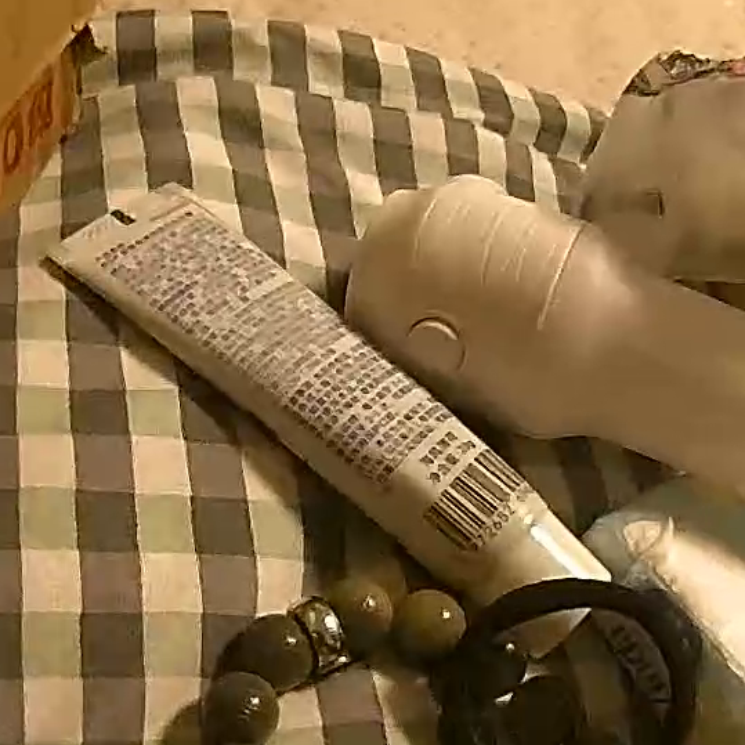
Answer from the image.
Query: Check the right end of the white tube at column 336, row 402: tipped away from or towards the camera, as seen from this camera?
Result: towards
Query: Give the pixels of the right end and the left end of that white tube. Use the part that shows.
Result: column 575, row 615 and column 87, row 203
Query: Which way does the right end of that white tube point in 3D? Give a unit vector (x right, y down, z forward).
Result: (0.72, 0.59, -0.37)
